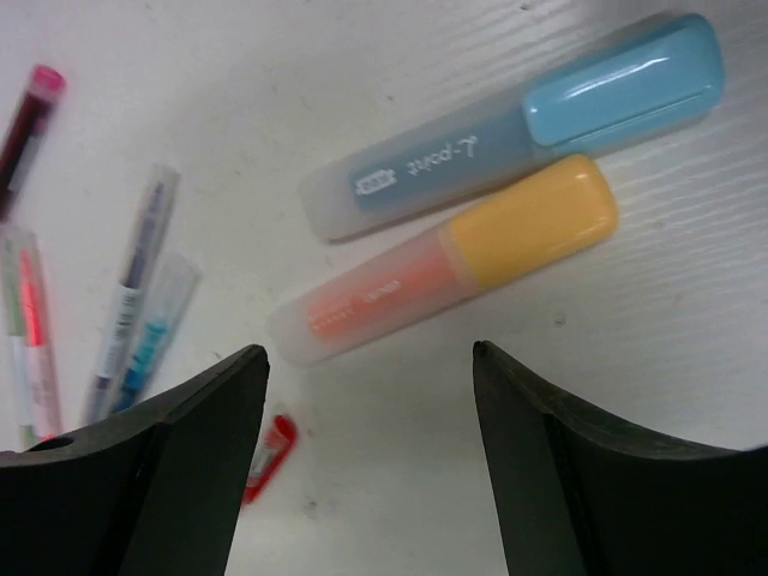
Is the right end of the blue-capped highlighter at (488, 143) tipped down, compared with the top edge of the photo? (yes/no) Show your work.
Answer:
Ends: right (721, 56); left (306, 213)
Result: No
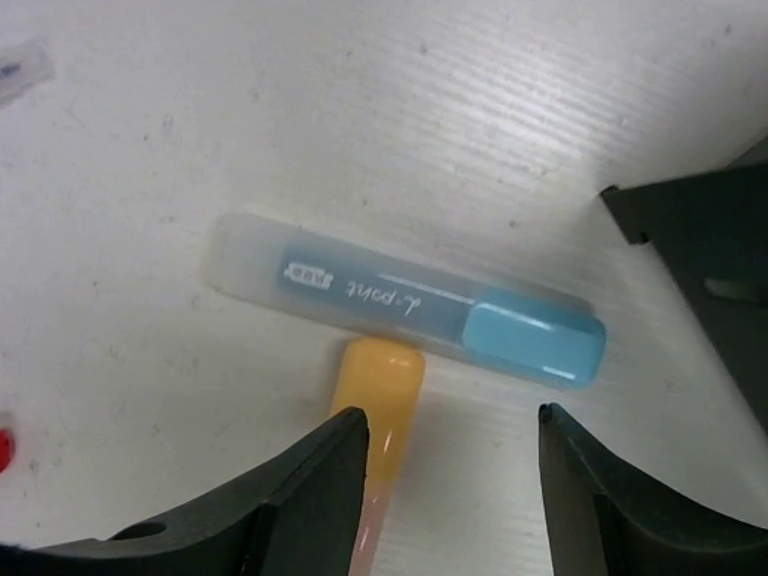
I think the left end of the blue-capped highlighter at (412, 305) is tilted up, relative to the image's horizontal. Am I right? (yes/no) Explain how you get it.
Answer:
Ends: left (210, 246); right (600, 359)
Result: Yes
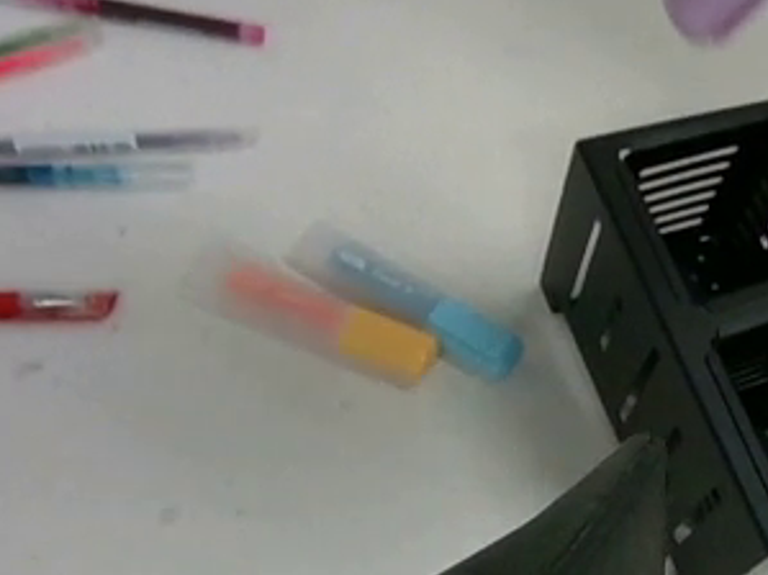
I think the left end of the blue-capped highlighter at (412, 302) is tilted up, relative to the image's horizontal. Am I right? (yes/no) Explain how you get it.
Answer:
Ends: left (302, 236); right (516, 364)
Result: Yes
